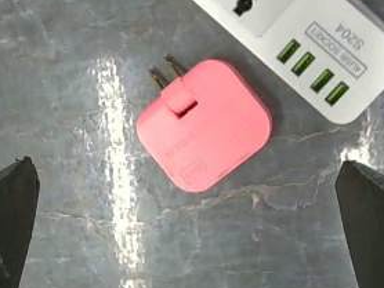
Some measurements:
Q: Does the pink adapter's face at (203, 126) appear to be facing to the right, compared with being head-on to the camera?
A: No
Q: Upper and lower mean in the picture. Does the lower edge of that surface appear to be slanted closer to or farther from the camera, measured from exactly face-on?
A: Farther
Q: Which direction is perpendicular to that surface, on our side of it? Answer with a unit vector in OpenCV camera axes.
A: (-0.22, 0.17, -0.96)
